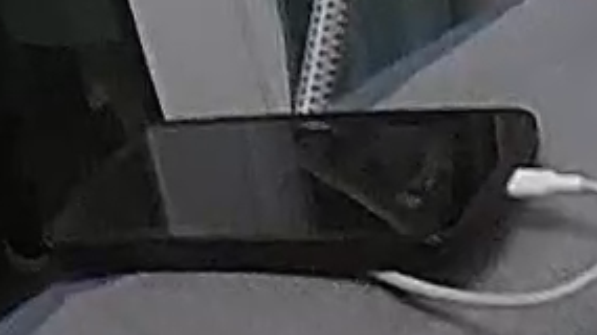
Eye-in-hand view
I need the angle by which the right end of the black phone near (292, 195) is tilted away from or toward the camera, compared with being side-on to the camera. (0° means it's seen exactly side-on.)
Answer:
28° toward
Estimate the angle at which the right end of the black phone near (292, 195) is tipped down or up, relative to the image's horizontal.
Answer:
4° up
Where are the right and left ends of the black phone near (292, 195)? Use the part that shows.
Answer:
(540, 181) and (47, 214)
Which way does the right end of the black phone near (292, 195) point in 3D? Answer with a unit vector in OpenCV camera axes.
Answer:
x=0.89, y=-0.04, z=-0.45
